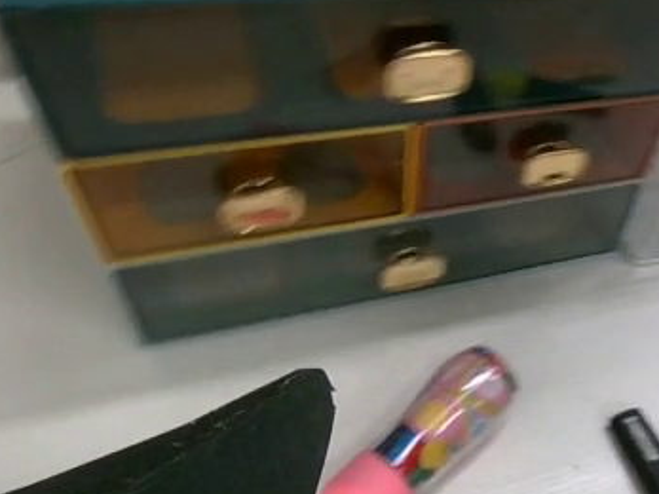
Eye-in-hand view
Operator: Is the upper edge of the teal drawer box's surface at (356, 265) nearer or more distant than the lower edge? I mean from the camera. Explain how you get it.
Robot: Normal (right, down, forward): (0.21, 0.75, -0.63)
Result: Nearer
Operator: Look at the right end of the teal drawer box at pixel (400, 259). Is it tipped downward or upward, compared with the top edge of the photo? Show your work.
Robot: Ends: right (641, 214); left (125, 311)
Result: Up
